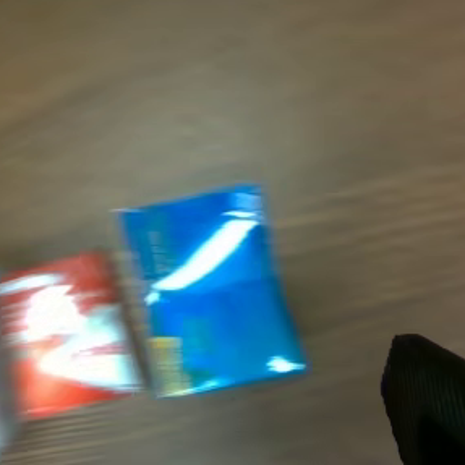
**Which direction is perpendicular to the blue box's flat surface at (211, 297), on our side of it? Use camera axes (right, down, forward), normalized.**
x=0.02, y=-0.02, z=-1.00

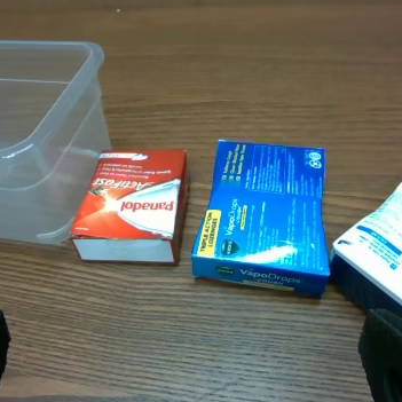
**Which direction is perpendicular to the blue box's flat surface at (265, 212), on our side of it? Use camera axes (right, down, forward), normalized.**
x=-0.05, y=-0.67, z=-0.74

